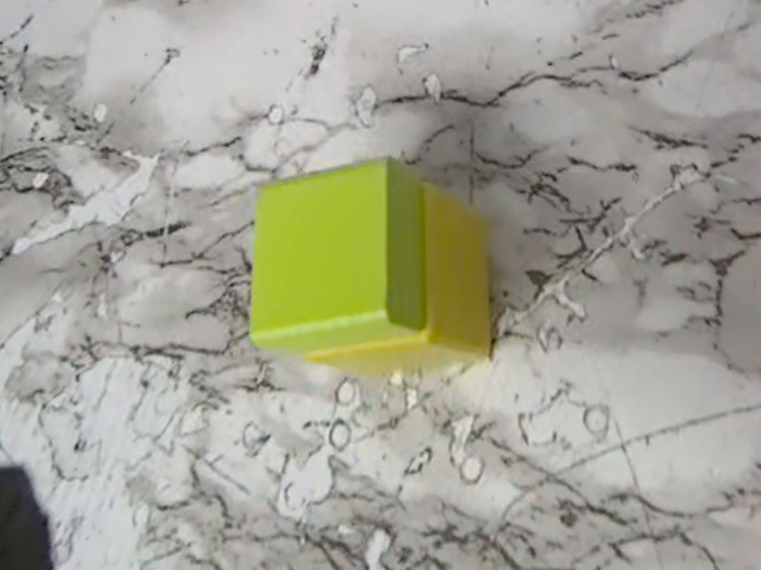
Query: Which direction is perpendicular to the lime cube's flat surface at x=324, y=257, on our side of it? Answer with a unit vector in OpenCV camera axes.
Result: (-0.49, -0.17, -0.85)
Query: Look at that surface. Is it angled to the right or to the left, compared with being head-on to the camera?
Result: To the left.
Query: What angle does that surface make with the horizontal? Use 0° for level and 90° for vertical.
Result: 1 deg.
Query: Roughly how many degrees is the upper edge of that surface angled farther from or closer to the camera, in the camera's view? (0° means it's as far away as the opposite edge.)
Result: 14 deg farther from the camera.
